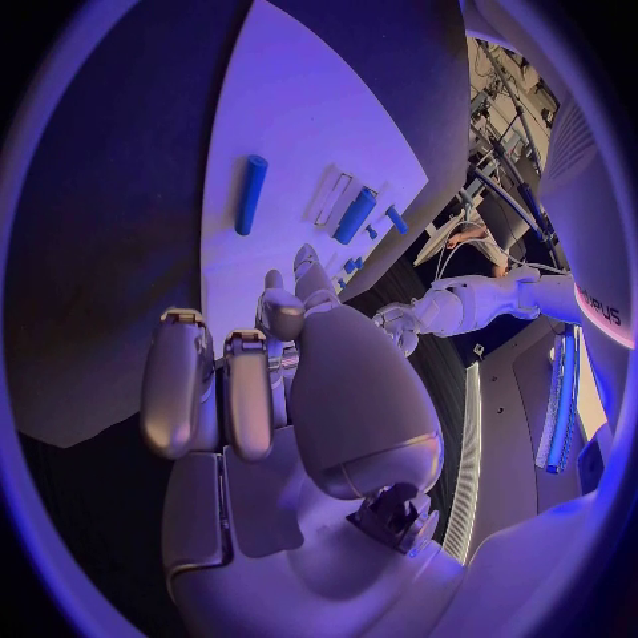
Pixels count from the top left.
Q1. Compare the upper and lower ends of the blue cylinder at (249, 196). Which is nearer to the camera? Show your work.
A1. Ends: lower (241, 235); upper (259, 156)
Axis, upper to lower (right, down, forward): x=-0.47, y=0.50, z=0.73
Result: The upper end

